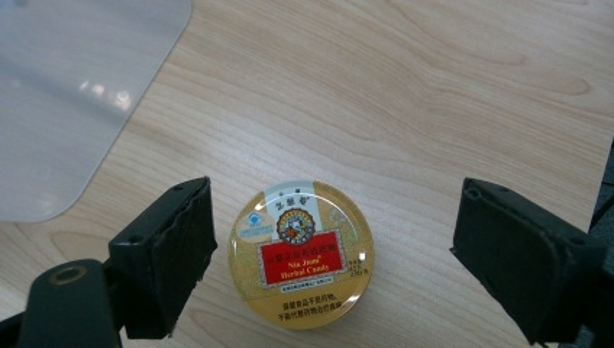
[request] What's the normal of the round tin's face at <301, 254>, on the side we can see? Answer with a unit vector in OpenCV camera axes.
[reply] (0.02, -0.25, -0.97)
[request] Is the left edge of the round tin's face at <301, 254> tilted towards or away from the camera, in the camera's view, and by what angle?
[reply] 1 degree towards the camera
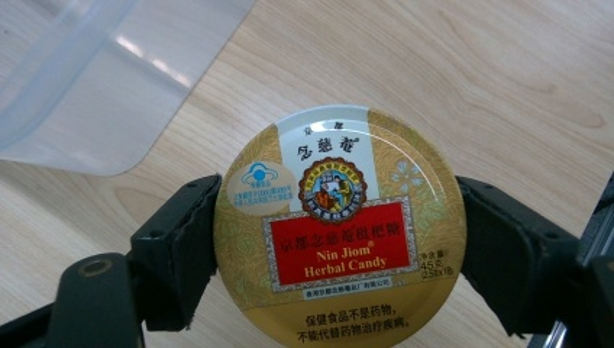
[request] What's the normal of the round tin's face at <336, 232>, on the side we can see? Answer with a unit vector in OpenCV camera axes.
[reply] (0.00, 0.01, -1.00)
